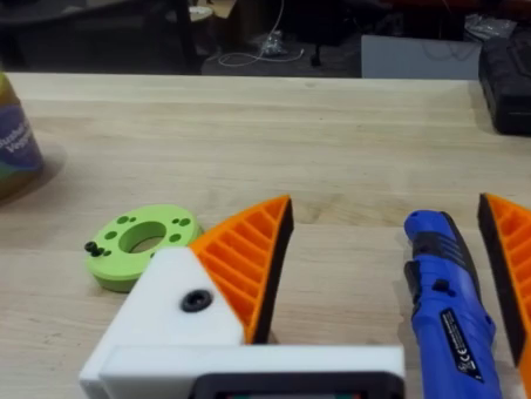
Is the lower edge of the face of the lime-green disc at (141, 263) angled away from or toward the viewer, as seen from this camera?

Toward

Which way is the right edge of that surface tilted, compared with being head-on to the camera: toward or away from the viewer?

Toward

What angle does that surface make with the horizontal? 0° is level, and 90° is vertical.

0°

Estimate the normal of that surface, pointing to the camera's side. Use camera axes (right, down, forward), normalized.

x=-0.18, y=-0.75, z=-0.64

